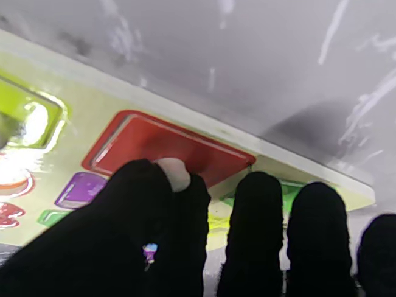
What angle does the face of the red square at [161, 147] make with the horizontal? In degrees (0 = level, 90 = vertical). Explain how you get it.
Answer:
Normal (right, down, forward): (-0.07, 0.84, -0.53)
Up: (-0.04, 0.87, -0.50)
Result: 3°.
